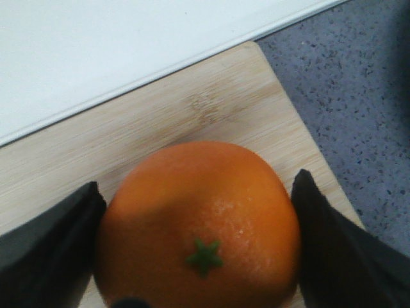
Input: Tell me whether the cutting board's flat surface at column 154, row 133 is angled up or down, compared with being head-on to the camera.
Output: Up
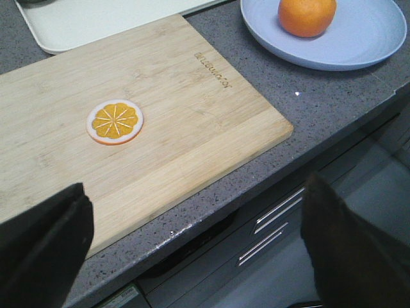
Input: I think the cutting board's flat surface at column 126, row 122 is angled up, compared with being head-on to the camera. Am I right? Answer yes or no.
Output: Yes
